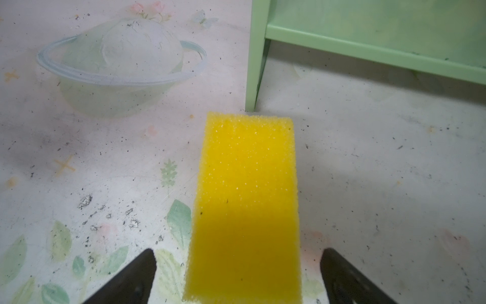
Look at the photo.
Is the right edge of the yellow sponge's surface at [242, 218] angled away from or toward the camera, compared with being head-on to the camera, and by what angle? 2° away
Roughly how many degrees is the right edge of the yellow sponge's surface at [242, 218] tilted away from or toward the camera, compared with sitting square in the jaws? 0°
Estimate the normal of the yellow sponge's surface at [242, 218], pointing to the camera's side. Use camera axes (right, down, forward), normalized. [0.04, -0.36, -0.93]
